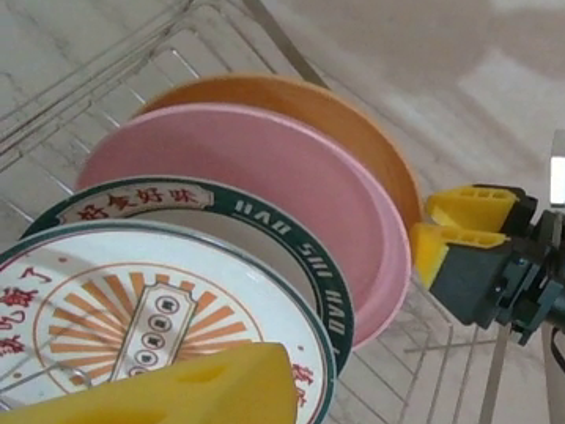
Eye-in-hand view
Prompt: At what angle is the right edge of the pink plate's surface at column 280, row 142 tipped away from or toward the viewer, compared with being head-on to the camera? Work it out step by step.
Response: Normal (right, down, forward): x=-0.19, y=0.61, z=-0.77
Result: Toward by 14°.

